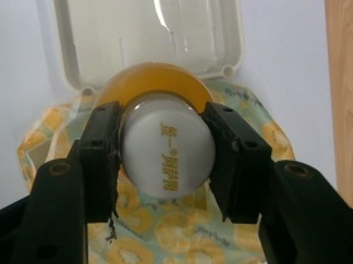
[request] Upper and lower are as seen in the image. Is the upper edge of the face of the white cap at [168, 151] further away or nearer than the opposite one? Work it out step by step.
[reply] Normal (right, down, forward): [0.17, 0.22, -0.96]
Result: nearer
